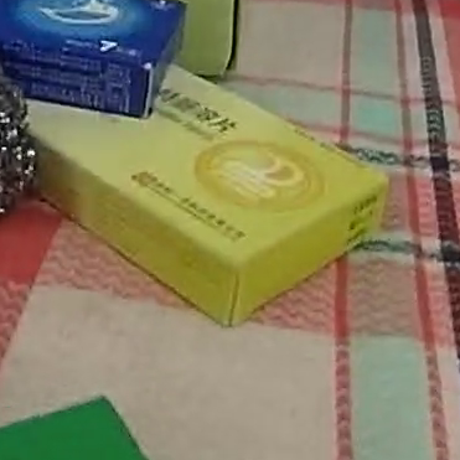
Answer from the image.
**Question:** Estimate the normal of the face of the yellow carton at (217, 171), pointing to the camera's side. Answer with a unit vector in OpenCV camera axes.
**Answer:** (0.12, -0.82, -0.57)

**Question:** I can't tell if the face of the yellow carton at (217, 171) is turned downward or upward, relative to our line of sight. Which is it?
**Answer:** up

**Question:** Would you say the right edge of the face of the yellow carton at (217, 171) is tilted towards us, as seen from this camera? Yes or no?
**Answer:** no

